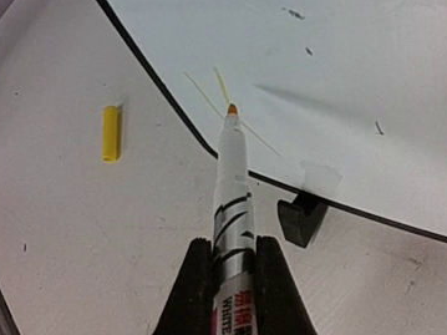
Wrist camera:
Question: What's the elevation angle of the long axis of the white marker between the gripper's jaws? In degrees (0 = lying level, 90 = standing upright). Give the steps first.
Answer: Ends: upper (233, 105); lower (233, 334)
Axis, lower to upper (right, down, forward): [0.02, -0.69, 0.73]
Up: [-0.49, -0.25, -0.84]
Result: 26 deg

